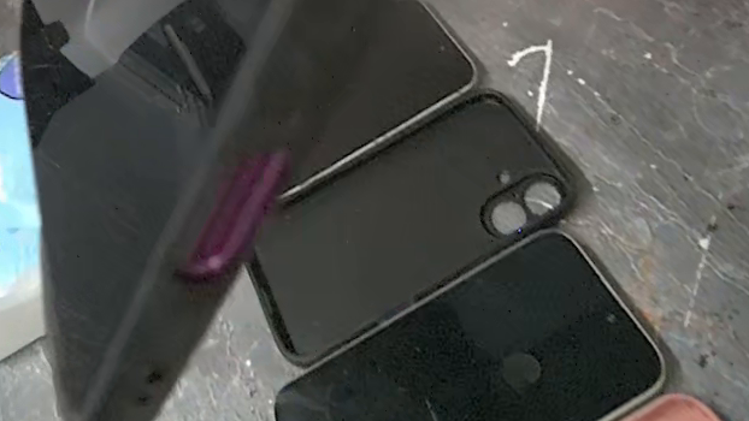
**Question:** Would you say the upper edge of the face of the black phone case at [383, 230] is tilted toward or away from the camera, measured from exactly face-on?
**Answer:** Away from the camera

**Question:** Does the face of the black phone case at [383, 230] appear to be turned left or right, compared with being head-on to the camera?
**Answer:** Left

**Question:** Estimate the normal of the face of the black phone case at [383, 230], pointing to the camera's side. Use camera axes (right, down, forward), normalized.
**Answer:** (-0.16, -0.46, -0.87)

